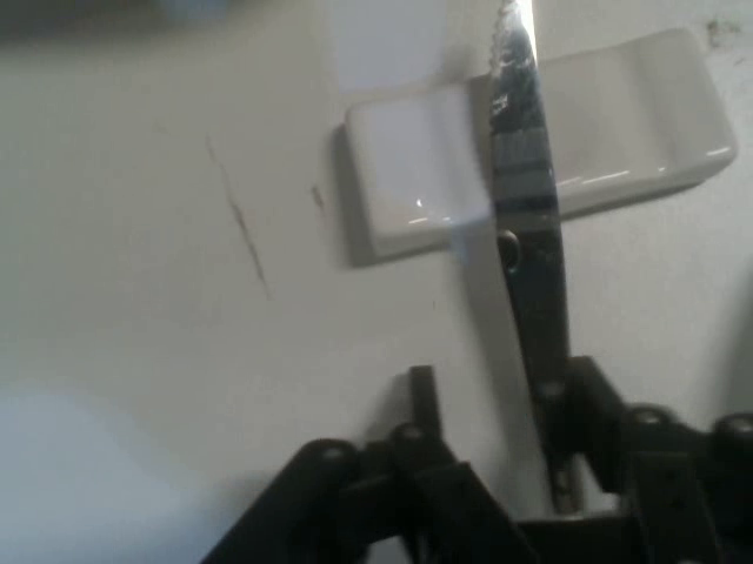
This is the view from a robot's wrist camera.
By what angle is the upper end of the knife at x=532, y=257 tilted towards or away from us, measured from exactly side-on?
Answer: 6° away from us.
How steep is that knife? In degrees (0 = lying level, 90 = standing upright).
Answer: 3°.
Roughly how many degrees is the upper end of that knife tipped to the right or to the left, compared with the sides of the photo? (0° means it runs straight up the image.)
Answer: 7° to the left.
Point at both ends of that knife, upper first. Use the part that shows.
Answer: x=504, y=0 and x=563, y=513
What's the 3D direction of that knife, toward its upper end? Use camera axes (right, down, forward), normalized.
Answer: (-0.10, -0.99, 0.08)
